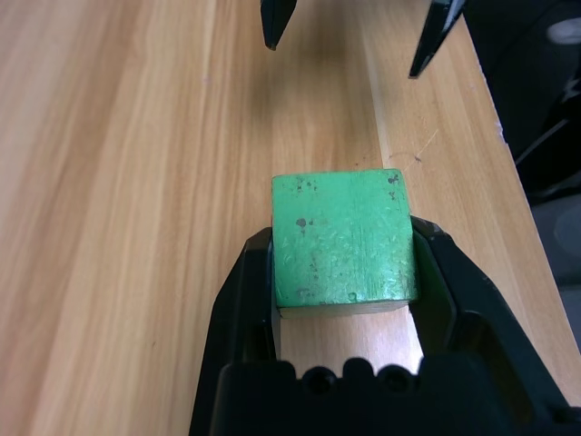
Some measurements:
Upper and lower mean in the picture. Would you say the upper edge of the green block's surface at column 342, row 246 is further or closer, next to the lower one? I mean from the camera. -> Further
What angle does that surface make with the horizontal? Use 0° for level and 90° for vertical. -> 8 degrees
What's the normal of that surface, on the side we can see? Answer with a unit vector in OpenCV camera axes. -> x=-0.04, y=-0.29, z=-0.96
